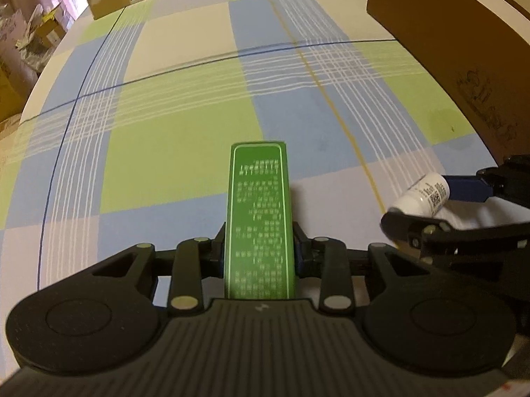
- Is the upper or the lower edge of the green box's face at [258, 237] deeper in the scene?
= The upper edge
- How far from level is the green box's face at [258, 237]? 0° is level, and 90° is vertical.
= 2°
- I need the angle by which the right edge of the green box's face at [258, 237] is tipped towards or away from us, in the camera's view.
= Towards us by 2°
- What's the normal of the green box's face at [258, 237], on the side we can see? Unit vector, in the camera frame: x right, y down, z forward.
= (-0.01, -0.43, -0.90)
